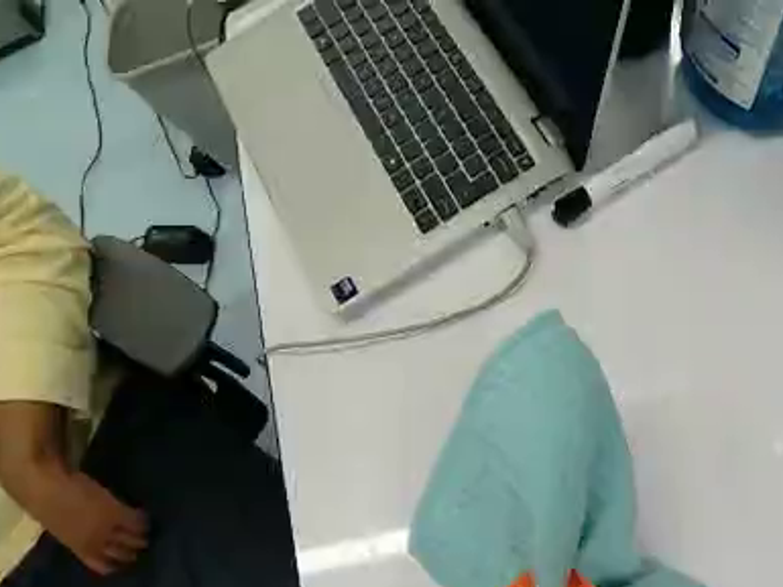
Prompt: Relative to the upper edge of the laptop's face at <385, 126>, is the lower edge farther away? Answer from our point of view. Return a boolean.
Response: false

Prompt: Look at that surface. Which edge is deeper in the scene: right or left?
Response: left

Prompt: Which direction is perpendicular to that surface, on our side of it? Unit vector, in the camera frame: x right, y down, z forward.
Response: (-0.40, -0.50, -0.77)

